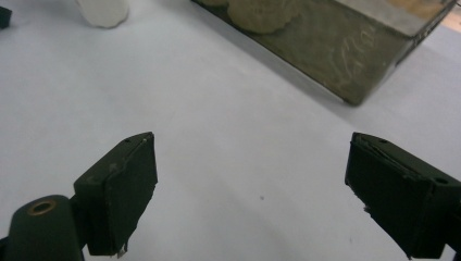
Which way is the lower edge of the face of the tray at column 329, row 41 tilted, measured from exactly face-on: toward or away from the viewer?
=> Away
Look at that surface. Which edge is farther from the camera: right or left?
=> Left
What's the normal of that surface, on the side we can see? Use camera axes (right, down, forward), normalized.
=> [-0.73, 0.58, -0.36]
